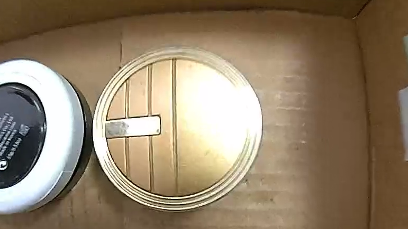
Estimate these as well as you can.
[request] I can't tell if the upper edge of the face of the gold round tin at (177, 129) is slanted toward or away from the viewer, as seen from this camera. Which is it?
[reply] away from the viewer
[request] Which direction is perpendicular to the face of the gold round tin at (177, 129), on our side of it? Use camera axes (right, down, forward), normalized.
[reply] (-0.06, -0.20, -0.98)
